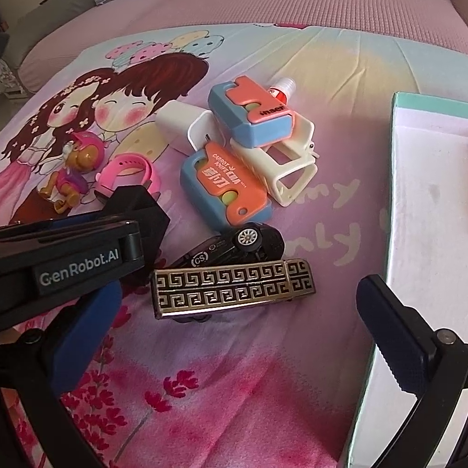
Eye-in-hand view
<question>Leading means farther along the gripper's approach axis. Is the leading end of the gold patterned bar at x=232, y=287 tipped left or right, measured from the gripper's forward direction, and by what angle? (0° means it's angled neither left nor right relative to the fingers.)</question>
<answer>66 degrees right</answer>
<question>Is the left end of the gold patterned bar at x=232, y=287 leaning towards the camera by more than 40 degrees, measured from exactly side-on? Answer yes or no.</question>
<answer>No</answer>
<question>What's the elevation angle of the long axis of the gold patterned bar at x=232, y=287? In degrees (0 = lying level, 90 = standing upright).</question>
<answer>31 degrees</answer>
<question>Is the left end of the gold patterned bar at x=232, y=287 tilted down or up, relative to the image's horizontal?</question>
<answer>Down</answer>
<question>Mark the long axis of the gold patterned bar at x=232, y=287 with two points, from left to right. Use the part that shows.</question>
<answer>x=152, y=297 and x=312, y=273</answer>
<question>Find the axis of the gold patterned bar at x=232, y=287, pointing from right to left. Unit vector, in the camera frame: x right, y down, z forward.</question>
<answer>(-0.91, 0.07, -0.40)</answer>
